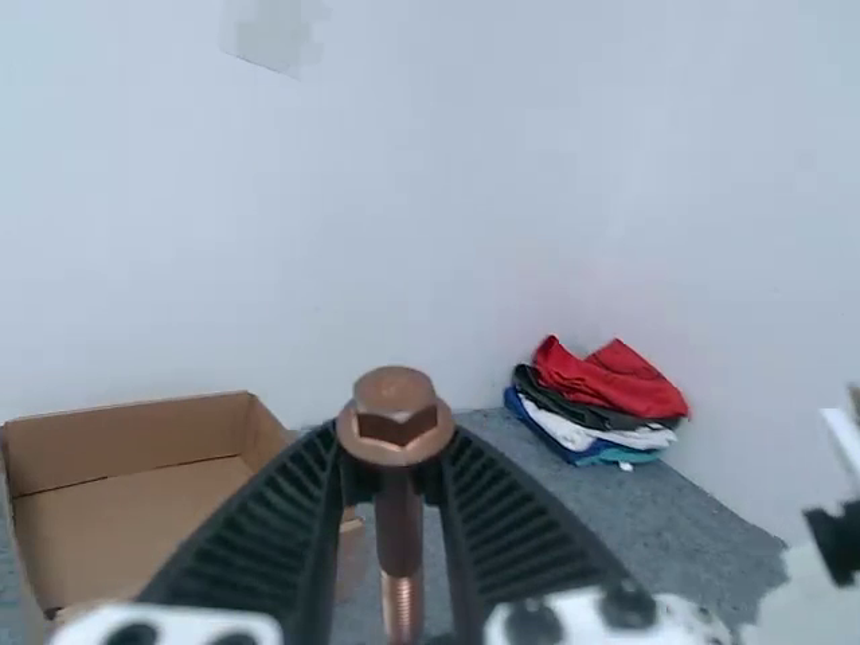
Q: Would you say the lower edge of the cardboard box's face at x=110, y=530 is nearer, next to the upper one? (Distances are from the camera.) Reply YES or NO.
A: YES
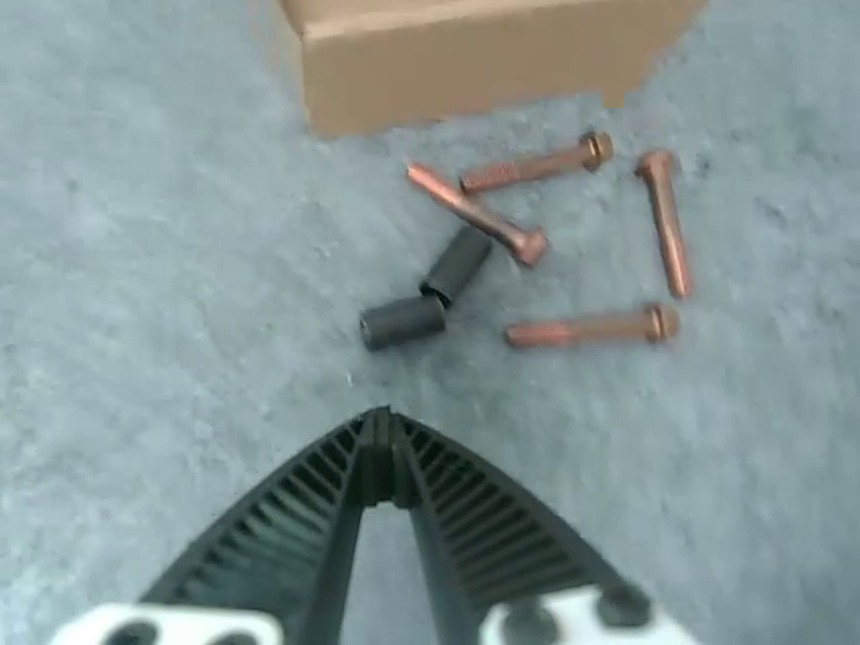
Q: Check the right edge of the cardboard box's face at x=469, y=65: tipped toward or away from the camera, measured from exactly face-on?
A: Away.
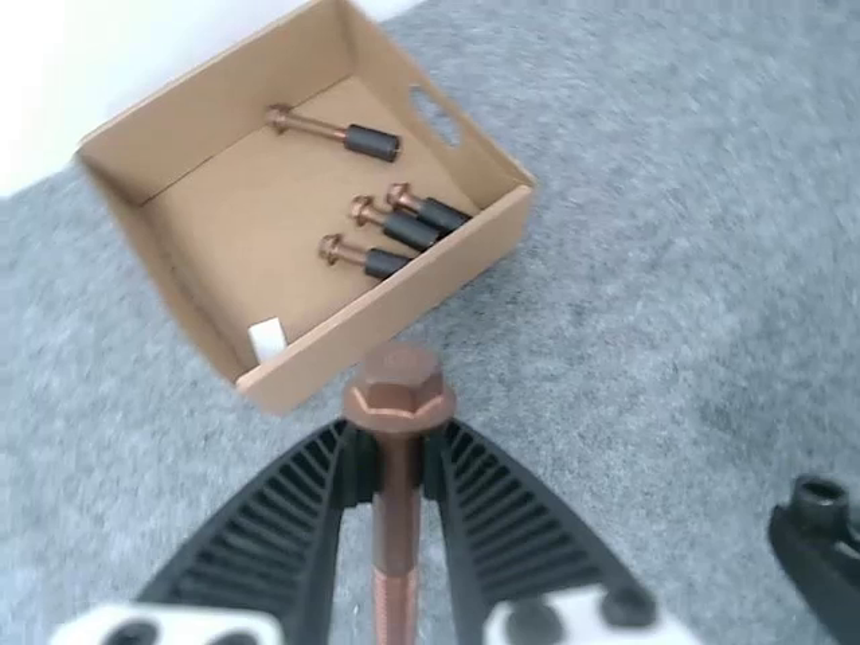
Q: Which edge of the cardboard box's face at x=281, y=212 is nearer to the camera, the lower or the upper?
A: Lower.
